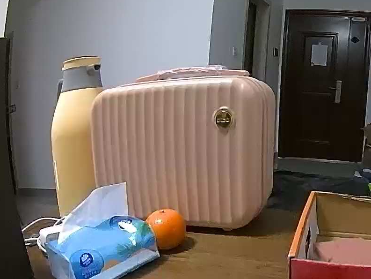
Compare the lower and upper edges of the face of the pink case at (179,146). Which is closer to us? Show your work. Normal (right, down, forward): [-0.44, 0.13, -0.89]
Result: the upper edge
